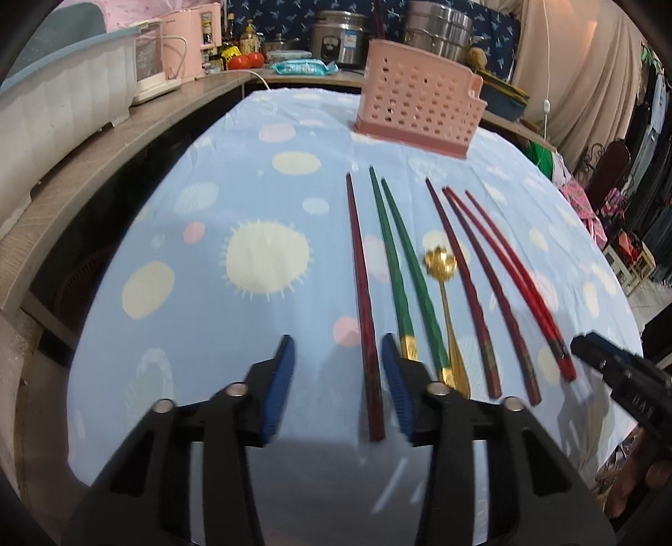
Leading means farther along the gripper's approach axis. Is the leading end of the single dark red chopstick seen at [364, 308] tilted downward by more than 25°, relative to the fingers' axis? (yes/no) No.
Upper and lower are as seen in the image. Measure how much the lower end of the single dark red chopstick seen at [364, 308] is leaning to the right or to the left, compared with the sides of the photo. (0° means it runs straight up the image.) 6° right.
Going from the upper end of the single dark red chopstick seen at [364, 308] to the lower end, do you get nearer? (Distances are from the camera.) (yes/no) Yes.
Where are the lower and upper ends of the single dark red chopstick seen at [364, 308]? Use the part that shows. [377, 442] and [347, 173]
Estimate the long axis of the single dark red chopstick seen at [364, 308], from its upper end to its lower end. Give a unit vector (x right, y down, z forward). [0.04, 0.79, -0.61]
